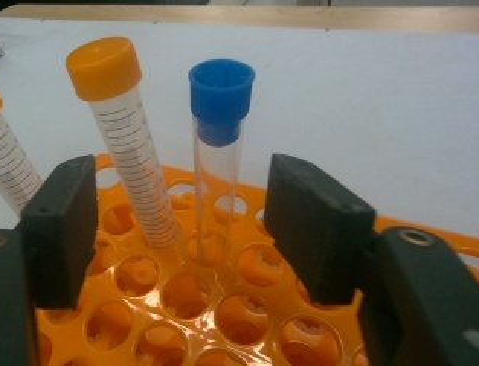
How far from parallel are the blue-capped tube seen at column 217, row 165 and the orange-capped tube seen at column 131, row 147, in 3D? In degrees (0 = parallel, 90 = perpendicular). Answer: 8 degrees
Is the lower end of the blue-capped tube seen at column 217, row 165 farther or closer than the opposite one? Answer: farther
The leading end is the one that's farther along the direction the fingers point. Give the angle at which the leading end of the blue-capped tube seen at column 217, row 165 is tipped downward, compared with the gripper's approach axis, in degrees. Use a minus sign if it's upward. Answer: 60
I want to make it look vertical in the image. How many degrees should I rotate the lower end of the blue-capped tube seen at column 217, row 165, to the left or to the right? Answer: turn it 2 degrees right
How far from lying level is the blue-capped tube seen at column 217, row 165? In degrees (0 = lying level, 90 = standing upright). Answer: 85 degrees
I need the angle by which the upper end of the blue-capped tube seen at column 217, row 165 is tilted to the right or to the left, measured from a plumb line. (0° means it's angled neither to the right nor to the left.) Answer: 5 degrees right
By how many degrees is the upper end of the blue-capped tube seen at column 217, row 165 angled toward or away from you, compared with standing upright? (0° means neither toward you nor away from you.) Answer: 1 degree away
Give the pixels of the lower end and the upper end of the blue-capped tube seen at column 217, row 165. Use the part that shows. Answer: column 213, row 266 and column 221, row 60
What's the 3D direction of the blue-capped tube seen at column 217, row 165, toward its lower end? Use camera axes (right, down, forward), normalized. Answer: [-0.07, 0.67, 0.74]
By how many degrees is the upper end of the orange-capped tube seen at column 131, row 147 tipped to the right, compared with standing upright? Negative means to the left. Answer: 0
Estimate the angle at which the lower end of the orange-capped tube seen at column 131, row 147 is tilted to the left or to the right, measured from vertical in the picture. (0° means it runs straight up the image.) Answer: 19 degrees right
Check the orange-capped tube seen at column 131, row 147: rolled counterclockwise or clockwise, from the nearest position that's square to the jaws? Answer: CCW
